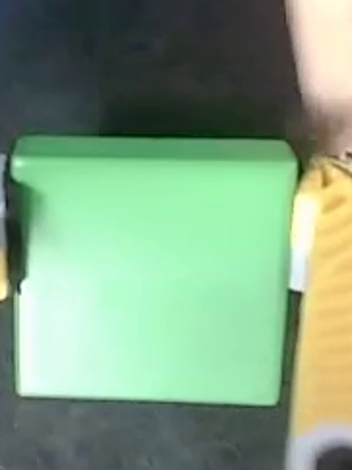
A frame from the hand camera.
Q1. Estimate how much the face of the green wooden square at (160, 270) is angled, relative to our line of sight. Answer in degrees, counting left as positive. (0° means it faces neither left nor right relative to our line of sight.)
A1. -2

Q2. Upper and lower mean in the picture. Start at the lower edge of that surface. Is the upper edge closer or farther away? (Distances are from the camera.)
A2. closer

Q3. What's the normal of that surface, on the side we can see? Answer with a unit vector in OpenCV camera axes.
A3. x=0.05, y=0.49, z=-0.87

